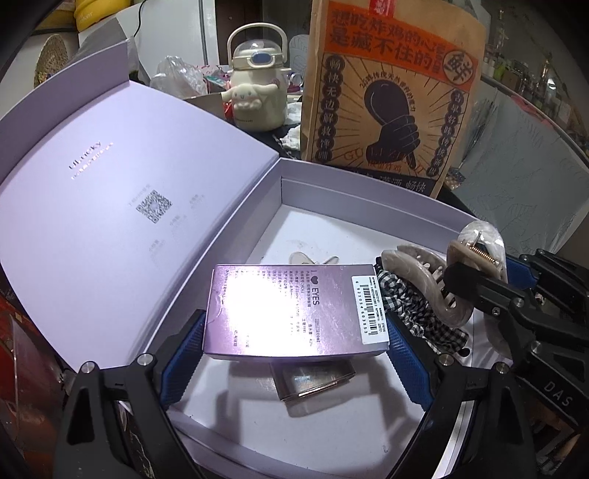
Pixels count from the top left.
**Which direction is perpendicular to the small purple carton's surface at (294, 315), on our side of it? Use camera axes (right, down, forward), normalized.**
(0.02, -0.61, -0.79)

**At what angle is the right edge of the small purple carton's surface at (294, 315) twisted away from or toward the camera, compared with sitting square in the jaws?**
0 degrees

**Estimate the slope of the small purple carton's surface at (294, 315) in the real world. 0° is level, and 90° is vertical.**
2 degrees

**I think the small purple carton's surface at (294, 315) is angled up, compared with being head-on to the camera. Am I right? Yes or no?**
yes

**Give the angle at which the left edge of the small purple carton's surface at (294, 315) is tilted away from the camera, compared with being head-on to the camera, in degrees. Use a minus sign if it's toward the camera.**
-2

